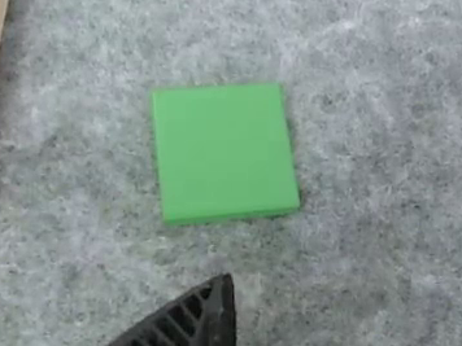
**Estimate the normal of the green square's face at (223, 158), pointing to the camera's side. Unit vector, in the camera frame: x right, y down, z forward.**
x=0.09, y=-0.30, z=-0.95

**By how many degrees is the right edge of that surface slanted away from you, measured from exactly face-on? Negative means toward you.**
5

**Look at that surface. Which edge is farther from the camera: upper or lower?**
the upper edge

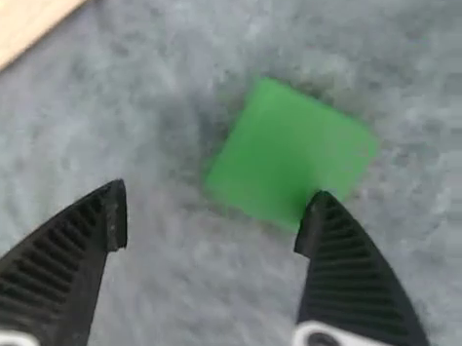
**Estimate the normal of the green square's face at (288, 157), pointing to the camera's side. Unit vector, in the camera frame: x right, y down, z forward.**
x=0.20, y=0.44, z=-0.88

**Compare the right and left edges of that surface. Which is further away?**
the right edge

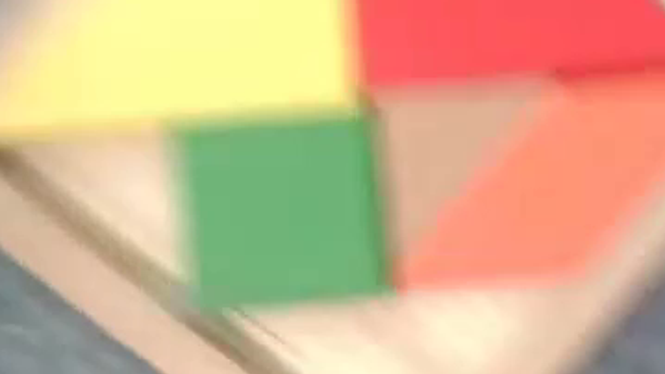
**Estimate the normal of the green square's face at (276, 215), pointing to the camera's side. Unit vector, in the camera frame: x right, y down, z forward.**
x=-0.22, y=-0.18, z=-0.96

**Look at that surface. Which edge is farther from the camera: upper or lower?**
the upper edge

